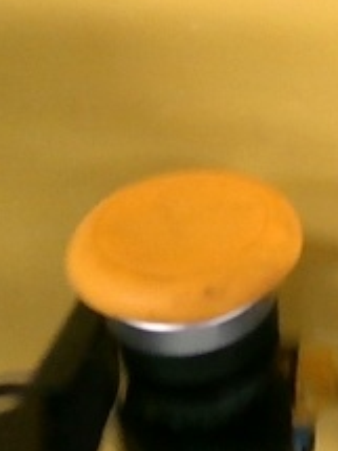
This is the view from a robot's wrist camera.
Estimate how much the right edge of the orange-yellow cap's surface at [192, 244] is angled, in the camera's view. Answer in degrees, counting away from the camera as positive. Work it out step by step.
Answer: Normal (right, down, forward): (-0.10, -0.75, -0.65)
Result: -7
